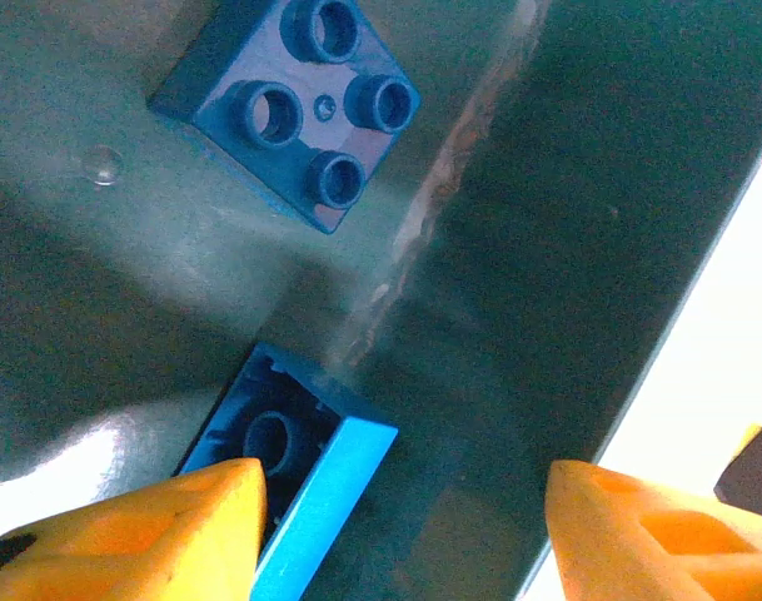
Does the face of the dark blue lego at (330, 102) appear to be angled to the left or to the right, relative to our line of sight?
To the right.
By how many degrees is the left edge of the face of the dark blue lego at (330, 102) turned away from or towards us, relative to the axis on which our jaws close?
Towards us by 41 degrees.
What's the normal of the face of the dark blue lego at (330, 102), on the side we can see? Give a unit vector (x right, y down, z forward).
(0.63, 0.30, -0.72)
